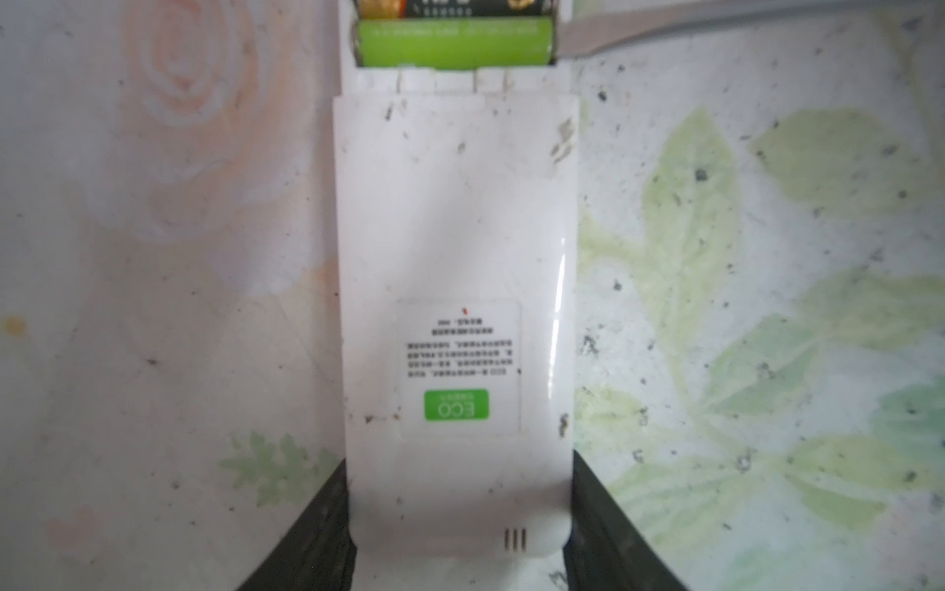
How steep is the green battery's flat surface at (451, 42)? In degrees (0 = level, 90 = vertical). 2 deg
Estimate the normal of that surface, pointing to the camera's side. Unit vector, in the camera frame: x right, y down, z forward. (0.04, 0.18, -0.98)
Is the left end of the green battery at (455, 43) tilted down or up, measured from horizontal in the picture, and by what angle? 0 deg
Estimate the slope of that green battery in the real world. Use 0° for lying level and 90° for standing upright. 1 deg
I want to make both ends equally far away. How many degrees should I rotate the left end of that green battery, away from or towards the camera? 0 deg
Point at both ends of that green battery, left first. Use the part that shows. (357, 43) and (553, 43)
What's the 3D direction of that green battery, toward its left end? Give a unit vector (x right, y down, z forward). (-1.00, 0.01, -0.04)
